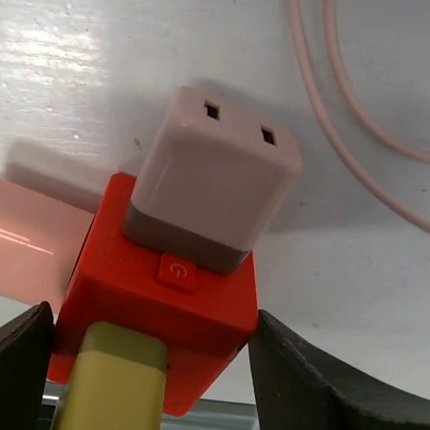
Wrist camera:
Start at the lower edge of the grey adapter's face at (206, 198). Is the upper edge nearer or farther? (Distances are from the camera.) nearer
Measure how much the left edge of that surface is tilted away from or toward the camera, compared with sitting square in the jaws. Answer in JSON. {"direction": "away", "degrees": 3}
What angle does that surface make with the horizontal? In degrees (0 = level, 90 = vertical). 4 degrees
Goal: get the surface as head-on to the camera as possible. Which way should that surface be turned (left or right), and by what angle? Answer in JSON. {"turn": "left", "degrees": 1}
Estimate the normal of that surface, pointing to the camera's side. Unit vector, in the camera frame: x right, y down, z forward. [0.03, 0.50, -0.86]
